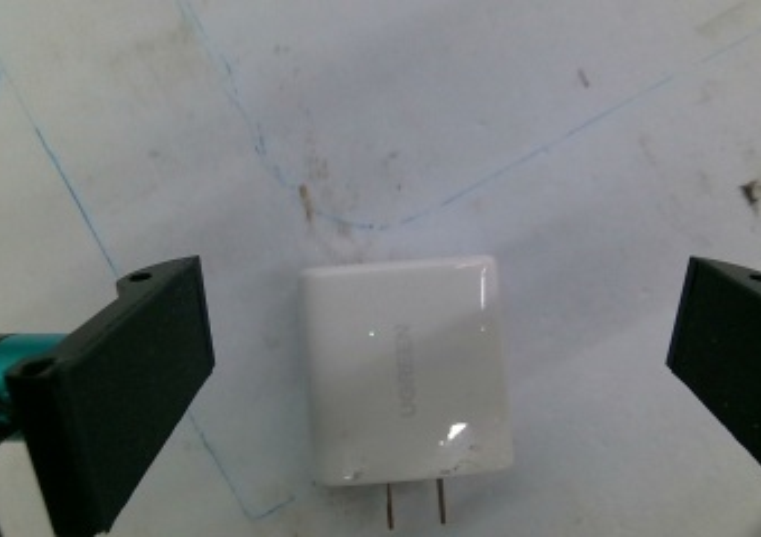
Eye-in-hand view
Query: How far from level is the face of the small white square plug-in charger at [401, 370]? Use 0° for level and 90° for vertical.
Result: 2 degrees
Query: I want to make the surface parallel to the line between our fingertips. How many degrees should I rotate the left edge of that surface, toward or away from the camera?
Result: 0 degrees
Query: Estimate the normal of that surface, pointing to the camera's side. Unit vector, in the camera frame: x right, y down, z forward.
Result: (-0.02, -0.11, -0.99)
